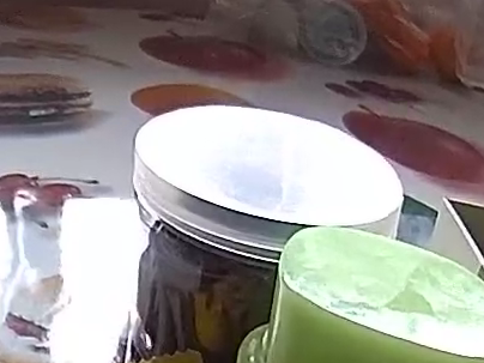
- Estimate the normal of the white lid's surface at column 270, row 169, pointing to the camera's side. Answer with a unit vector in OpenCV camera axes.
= (0.12, -0.89, -0.45)
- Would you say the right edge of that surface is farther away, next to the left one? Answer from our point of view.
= Yes.
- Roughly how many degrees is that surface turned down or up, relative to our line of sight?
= Up by 64 deg.
